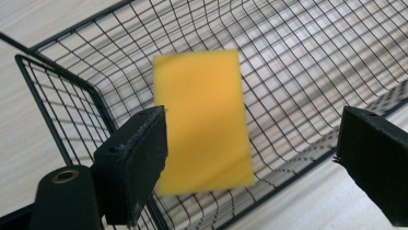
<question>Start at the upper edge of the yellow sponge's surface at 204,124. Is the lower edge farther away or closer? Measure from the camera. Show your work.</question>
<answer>Normal (right, down, forward): [-0.10, -0.19, -0.98]
Result: closer</answer>
